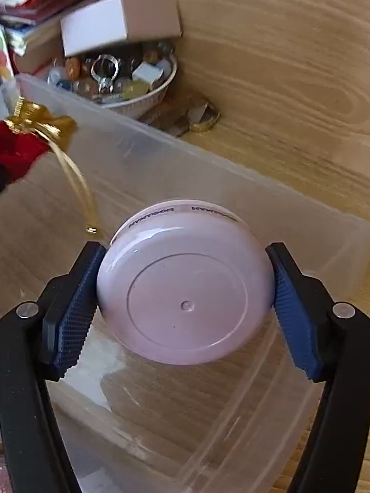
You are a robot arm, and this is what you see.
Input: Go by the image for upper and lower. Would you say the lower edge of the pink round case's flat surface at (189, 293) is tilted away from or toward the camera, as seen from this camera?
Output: away
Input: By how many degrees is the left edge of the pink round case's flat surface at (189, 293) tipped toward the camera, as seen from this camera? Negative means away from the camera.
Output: 6
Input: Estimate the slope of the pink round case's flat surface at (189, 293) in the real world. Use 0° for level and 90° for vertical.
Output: 48°
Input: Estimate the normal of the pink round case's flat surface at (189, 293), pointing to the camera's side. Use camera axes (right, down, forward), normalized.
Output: (0.08, 0.36, -0.93)
